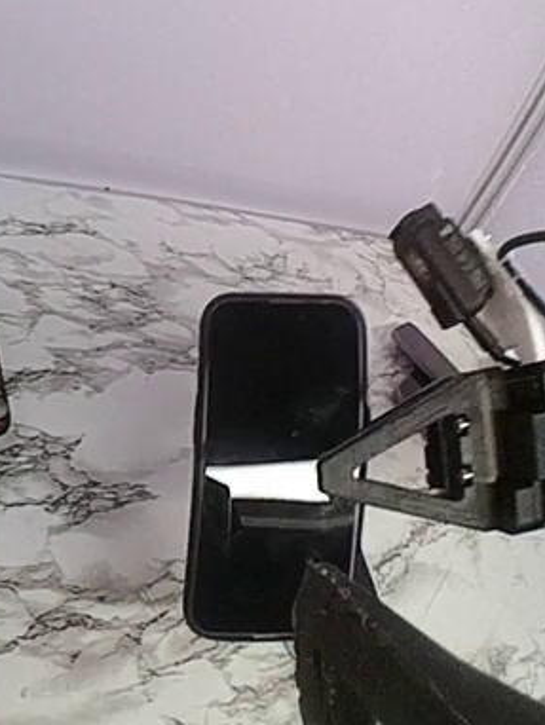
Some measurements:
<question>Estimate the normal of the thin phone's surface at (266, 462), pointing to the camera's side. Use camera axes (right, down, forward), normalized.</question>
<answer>(0.26, -0.09, -0.96)</answer>
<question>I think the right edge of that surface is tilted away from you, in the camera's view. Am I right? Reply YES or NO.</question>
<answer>YES</answer>
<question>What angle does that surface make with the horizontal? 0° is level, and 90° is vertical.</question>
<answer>43°</answer>
